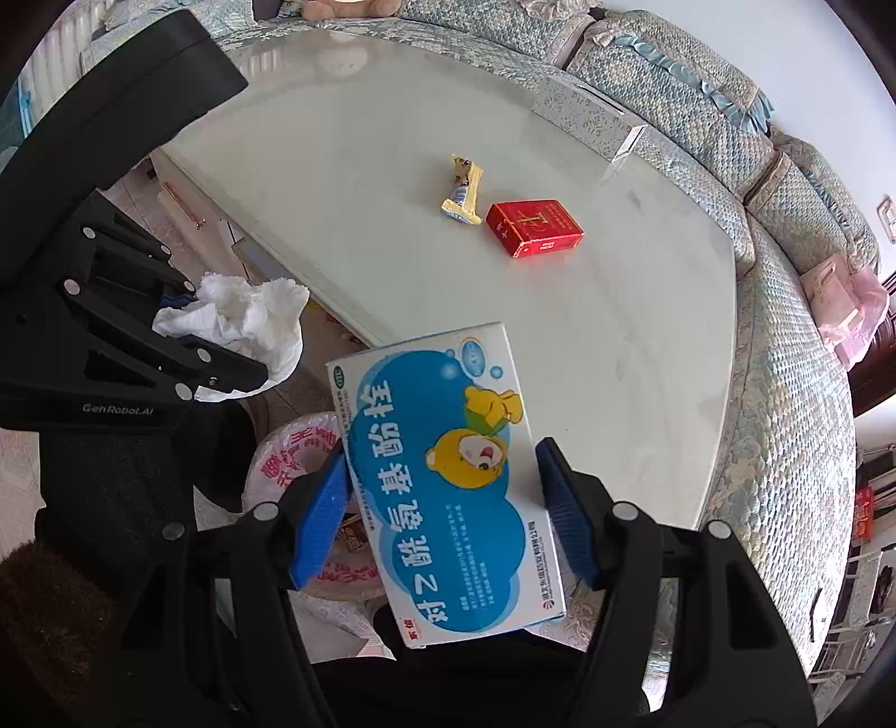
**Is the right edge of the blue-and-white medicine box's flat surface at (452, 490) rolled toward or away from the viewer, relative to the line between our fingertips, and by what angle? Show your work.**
Normal (right, down, forward): x=0.01, y=-0.16, z=-0.99
Line between the fingertips: x=1.00, y=0.00, z=0.00
Result: 0 deg

